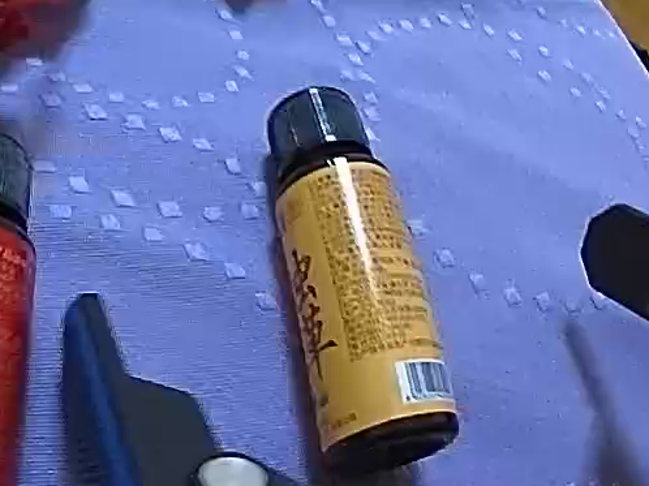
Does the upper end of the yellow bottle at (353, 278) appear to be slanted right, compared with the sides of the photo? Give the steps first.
Ends: upper (296, 92); lower (396, 468)
Result: Nope
